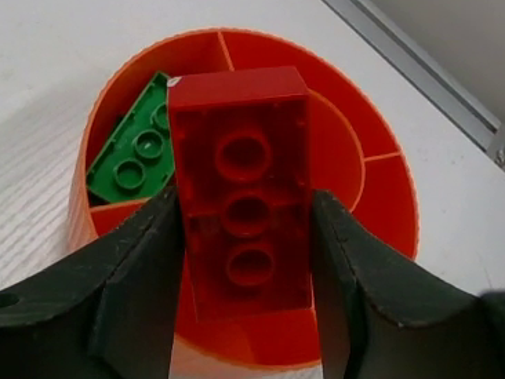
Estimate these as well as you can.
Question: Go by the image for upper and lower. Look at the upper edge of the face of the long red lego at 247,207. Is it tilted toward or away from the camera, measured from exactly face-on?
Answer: Toward

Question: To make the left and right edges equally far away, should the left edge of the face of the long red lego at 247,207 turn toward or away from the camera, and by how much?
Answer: Turn it 7° away from the camera

